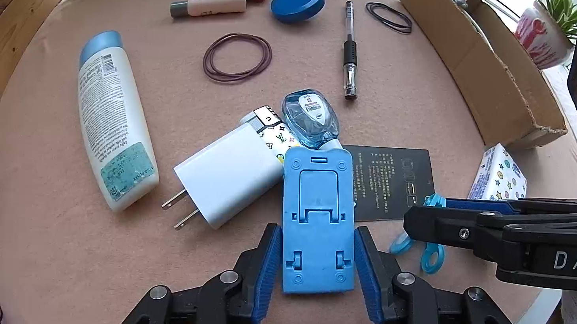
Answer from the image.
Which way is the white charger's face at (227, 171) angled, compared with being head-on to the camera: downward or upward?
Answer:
up
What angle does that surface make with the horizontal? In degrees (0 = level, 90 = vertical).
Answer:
3 degrees
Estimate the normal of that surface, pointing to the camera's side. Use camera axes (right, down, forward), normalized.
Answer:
x=0.19, y=-0.37, z=-0.91
